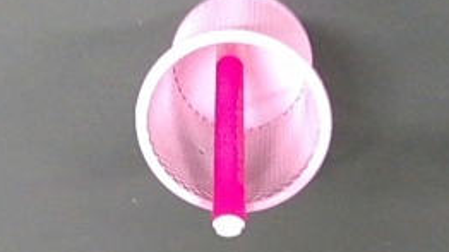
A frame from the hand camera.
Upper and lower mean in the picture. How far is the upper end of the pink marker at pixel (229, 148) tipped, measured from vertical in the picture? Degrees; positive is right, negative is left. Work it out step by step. Ends: upper (228, 55); lower (230, 237)
Result: -1
